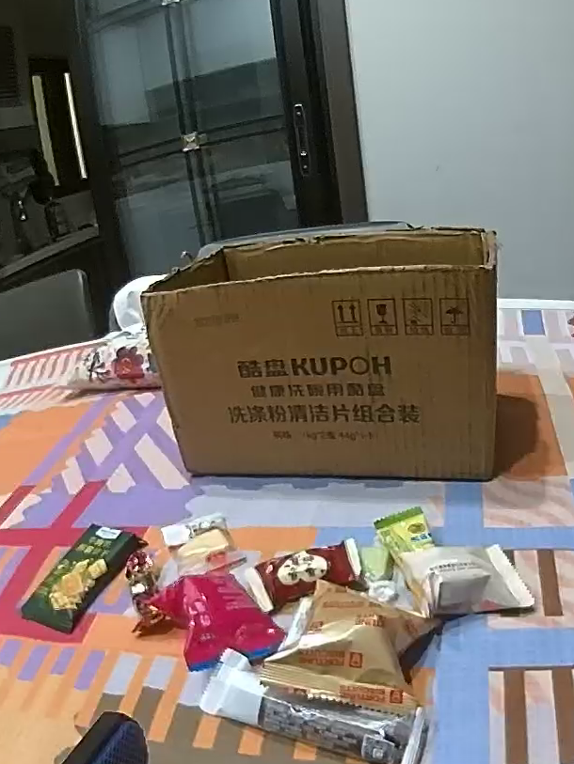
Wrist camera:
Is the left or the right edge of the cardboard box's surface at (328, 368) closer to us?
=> right
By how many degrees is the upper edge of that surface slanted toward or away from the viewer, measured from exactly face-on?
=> 25 degrees toward
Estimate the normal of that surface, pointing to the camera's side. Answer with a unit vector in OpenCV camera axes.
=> x=-0.31, y=0.43, z=-0.85
